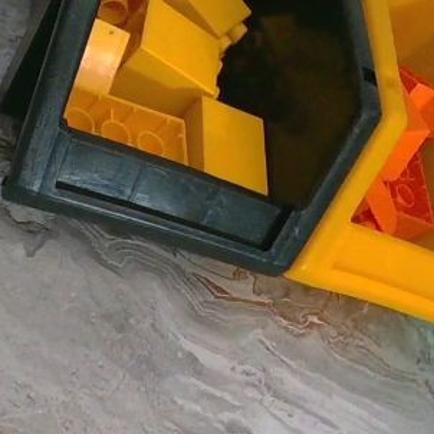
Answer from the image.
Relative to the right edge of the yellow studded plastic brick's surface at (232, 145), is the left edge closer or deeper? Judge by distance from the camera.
Closer.
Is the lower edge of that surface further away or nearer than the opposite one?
Nearer.
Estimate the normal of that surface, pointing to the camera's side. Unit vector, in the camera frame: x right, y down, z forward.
[0.59, -0.43, -0.68]
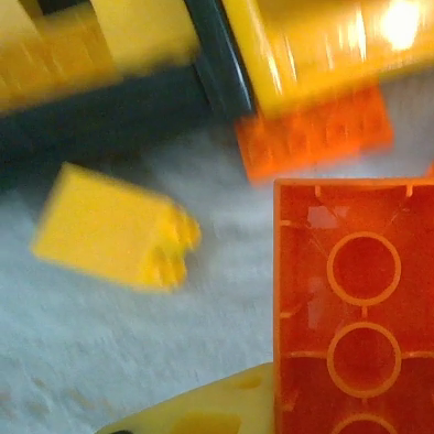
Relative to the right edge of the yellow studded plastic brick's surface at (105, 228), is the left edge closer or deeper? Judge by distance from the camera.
Deeper.
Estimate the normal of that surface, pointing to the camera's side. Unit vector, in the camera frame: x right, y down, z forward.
[-0.26, -0.19, -0.95]
